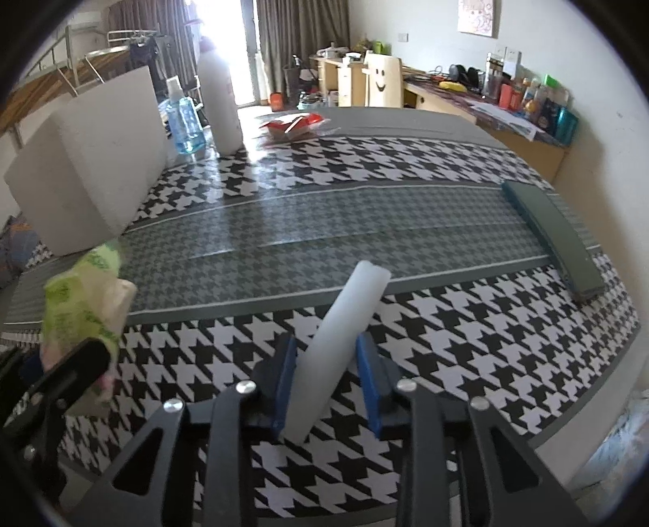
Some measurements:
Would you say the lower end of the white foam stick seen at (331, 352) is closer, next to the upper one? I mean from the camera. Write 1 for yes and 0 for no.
1

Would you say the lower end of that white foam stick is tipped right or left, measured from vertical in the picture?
left

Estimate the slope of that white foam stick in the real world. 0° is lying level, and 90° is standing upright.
3°

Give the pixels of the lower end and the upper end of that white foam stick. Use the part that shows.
(285, 438) and (372, 263)

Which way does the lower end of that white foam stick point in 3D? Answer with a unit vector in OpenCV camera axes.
x=-0.43, y=0.73, z=-0.52

